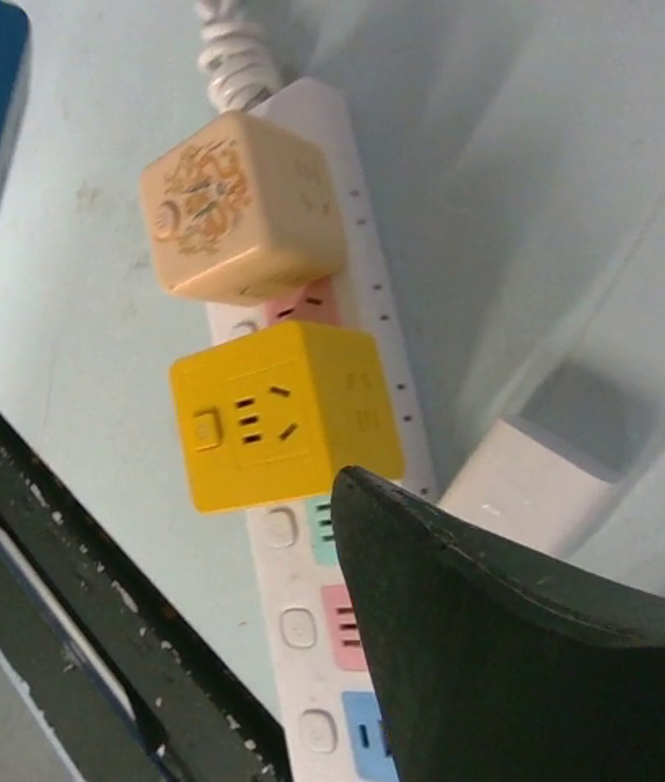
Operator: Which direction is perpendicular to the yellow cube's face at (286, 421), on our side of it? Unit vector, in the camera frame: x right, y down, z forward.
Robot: [-0.44, -0.02, -0.90]
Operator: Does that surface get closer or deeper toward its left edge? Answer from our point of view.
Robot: Deeper.
